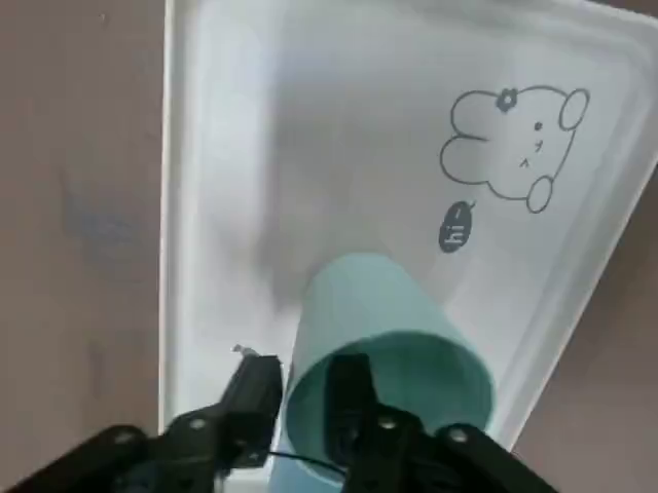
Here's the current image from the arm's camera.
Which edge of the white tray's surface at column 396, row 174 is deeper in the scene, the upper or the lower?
lower

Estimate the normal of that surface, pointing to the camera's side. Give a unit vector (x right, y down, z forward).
[0.07, 0.39, -0.92]

